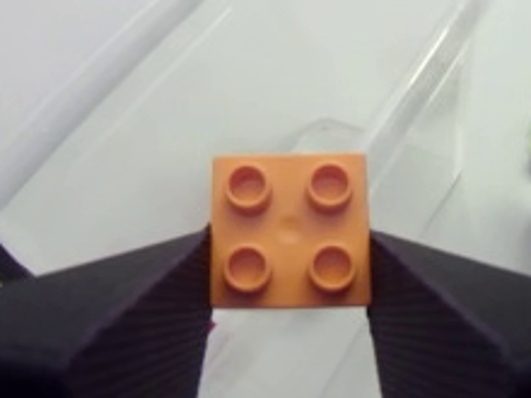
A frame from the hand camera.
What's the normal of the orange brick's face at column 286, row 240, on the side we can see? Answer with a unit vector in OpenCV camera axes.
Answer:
x=-0.03, y=-0.15, z=-0.99
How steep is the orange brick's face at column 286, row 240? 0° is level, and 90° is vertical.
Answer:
31°
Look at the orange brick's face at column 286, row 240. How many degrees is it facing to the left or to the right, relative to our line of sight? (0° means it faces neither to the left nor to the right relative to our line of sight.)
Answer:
0°
